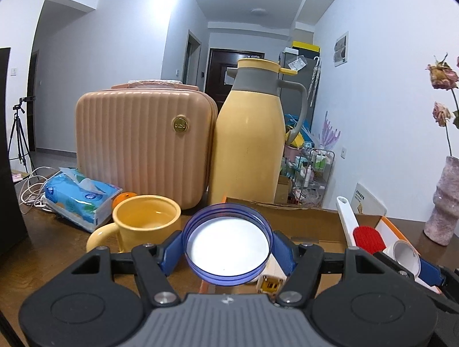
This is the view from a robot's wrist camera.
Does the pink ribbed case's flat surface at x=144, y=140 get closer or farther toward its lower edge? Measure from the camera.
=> Farther.
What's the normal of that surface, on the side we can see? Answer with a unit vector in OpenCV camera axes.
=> x=-0.06, y=0.32, z=-0.95
